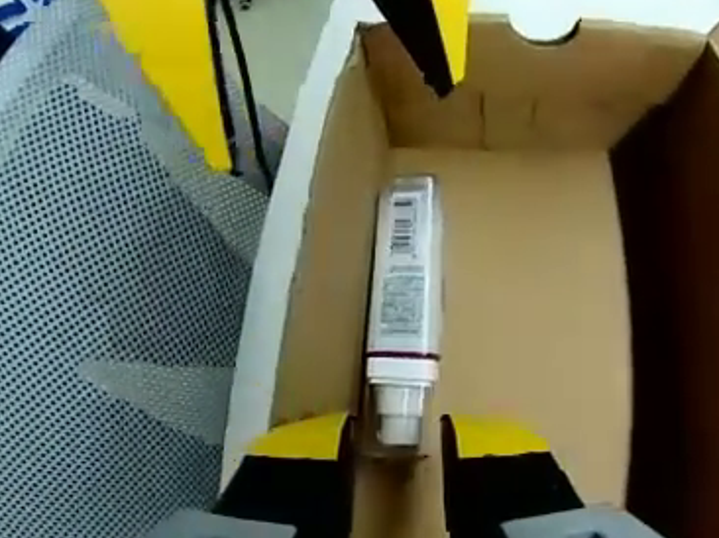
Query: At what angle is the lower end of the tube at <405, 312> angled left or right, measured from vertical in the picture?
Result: 3° left
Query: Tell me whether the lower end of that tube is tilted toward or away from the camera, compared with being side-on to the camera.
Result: toward the camera
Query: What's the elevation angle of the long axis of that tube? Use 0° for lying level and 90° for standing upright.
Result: 2°
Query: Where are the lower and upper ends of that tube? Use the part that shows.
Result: <397, 448> and <412, 175>
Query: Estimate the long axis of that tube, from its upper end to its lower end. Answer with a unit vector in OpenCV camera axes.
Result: x=-0.09, y=0.95, z=-0.30
